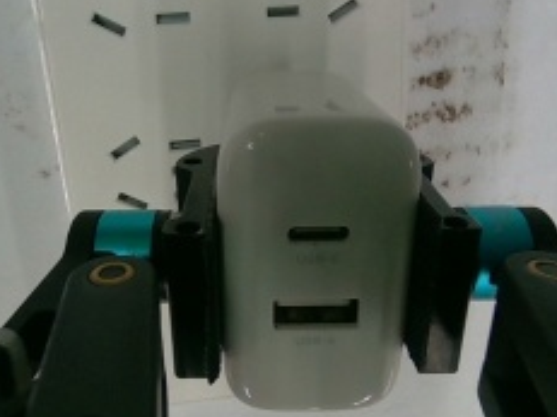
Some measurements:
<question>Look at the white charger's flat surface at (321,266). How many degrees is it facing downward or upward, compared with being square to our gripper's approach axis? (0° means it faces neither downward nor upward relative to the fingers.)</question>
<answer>downward by 1°</answer>
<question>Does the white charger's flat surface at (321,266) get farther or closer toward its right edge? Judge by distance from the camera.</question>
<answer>farther</answer>
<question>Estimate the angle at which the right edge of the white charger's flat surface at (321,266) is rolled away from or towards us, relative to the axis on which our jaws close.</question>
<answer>away from us by 2°</answer>
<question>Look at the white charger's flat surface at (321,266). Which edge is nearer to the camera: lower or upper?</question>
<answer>the upper edge</answer>
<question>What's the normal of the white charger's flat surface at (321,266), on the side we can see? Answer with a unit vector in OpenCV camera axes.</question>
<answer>[0.09, 0.35, -0.93]</answer>
